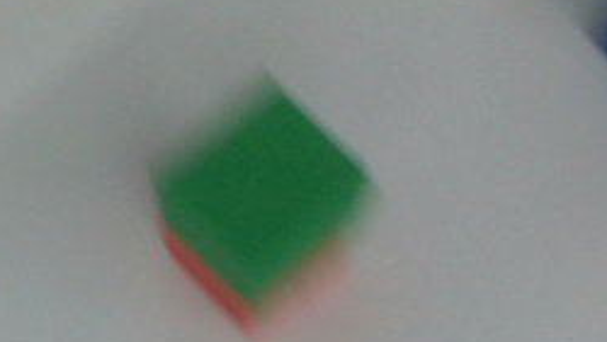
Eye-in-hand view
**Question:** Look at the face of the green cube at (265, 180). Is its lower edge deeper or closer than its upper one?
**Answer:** Closer

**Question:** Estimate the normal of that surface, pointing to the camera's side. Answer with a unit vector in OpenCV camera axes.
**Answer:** (0.04, -0.23, -0.97)

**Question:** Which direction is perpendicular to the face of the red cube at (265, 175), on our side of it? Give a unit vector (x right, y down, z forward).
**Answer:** (0.04, -0.23, -0.97)

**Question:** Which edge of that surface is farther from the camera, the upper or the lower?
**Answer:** Upper

